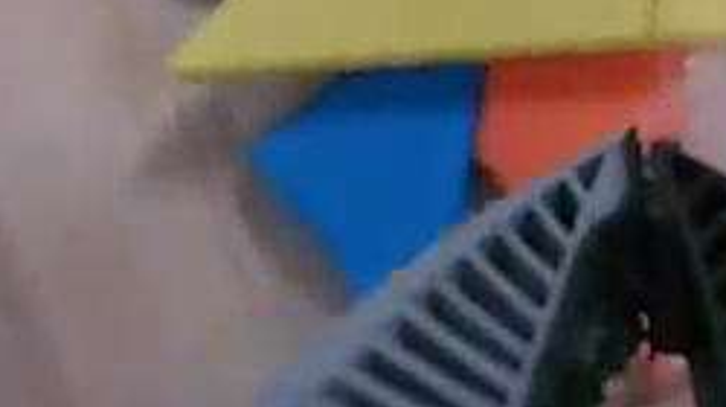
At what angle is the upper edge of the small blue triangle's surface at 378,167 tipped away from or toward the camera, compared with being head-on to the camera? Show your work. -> Normal (right, down, forward): [-0.10, 0.06, -0.99]
Result: 2° toward
